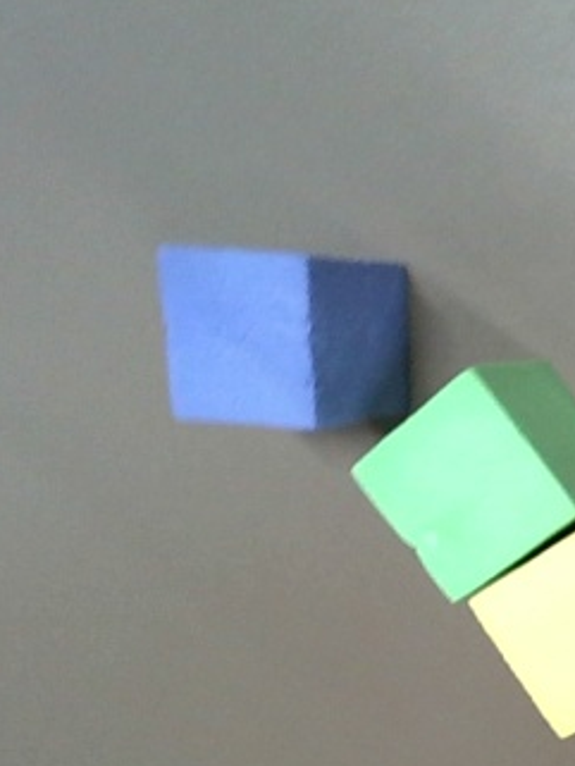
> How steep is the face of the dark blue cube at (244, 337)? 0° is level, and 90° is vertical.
1°
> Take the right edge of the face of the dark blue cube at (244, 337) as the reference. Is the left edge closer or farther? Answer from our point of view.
farther
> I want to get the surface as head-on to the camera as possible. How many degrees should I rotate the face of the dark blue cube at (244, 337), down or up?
turn it up by 5°
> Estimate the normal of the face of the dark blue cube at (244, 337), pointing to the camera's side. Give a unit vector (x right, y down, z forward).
[-0.60, 0.10, -0.80]
